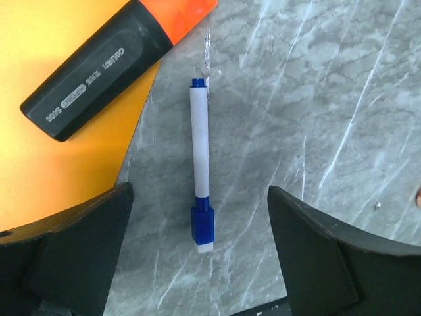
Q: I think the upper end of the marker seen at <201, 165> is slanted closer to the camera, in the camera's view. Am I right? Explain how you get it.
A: Ends: upper <198, 78>; lower <203, 253>
Axis, lower to upper (right, down, forward): (-0.02, -0.97, -0.25)
Result: yes
